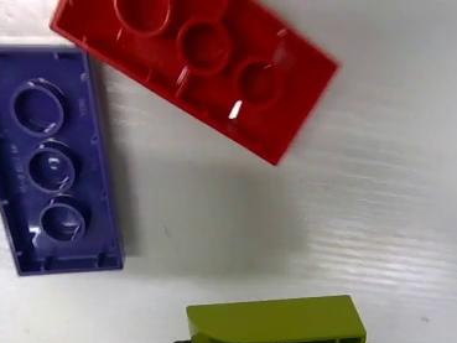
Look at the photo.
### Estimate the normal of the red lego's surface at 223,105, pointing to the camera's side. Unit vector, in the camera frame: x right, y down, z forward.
(0.04, 0.25, -0.97)

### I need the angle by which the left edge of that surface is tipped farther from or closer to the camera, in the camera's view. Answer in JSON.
{"direction": "closer", "degrees": 2}

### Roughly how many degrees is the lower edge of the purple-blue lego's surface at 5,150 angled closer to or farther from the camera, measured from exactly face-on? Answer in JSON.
{"direction": "farther", "degrees": 15}

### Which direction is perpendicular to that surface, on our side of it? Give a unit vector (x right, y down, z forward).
(0.14, 0.27, -0.95)

